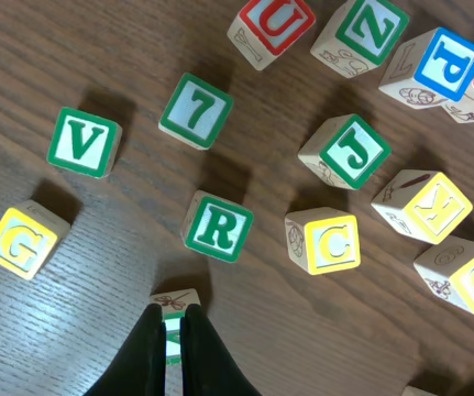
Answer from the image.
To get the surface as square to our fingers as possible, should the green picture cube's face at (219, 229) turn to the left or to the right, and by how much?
Turn it left by 2 degrees
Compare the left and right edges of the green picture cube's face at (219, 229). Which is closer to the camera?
Left
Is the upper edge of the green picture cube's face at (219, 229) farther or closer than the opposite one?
Closer
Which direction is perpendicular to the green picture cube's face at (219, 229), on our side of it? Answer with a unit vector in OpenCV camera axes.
(0.22, 0.11, -0.97)
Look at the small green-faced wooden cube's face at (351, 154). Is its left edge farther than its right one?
No
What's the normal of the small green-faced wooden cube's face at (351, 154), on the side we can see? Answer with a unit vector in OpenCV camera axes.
(0.21, 0.12, -0.97)
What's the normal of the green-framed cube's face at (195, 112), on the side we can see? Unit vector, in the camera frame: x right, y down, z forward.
(0.23, 0.10, -0.97)
